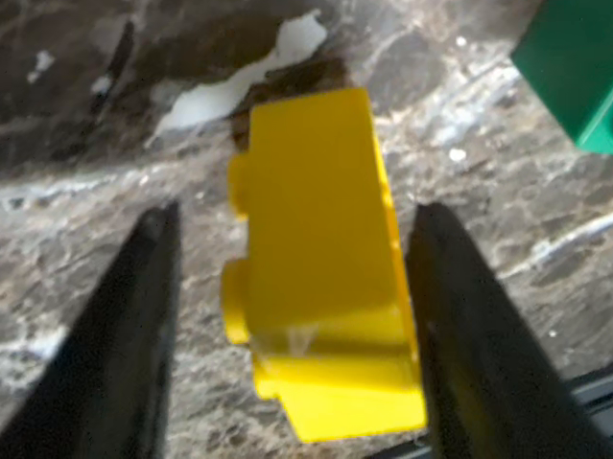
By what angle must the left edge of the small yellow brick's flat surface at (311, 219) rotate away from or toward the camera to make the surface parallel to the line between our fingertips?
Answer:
turn it toward the camera by 8 deg
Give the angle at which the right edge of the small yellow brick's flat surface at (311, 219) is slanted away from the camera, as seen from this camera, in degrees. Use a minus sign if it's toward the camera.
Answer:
-8
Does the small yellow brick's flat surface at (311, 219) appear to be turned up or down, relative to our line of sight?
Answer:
up
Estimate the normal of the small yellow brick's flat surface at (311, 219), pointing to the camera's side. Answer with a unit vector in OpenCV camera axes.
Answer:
(-0.12, -0.46, -0.88)
